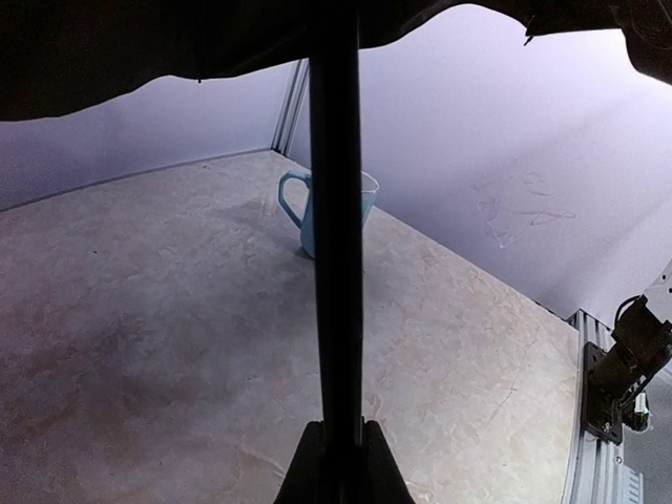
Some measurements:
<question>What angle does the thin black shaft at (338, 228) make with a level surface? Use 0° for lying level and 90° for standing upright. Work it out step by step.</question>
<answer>Ends: lower (341, 457); upper (334, 0)
Axis, upper to lower (right, down, forward): [0.02, 0.95, 0.32]
Up: [0.29, -0.81, -0.51]
Result: 68°.</answer>
